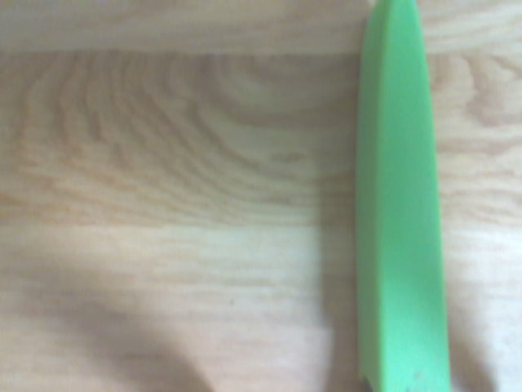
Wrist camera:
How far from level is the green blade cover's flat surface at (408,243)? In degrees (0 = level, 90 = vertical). 4°
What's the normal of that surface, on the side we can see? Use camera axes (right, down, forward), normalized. [-0.05, -0.01, -1.00]
